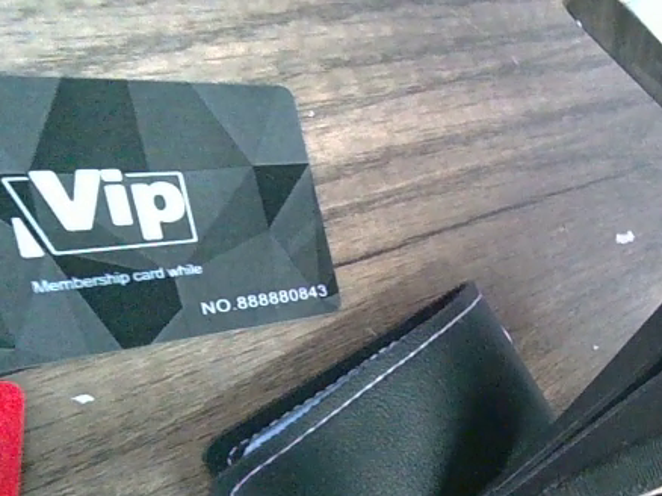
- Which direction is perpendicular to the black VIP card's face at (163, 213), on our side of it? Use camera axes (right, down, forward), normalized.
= (0.30, -0.26, -0.92)
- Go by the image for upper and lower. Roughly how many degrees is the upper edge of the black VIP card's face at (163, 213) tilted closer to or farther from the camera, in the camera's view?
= 17° farther from the camera
